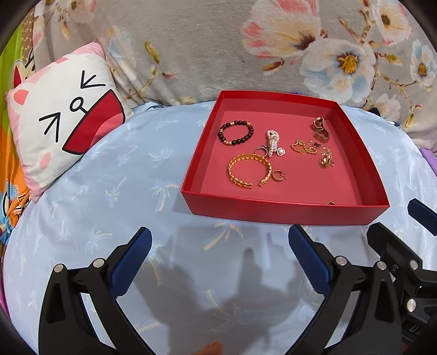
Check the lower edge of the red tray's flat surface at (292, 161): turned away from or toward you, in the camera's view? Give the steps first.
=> Normal (right, down, forward): [-0.10, -0.61, -0.79]
Result: toward me
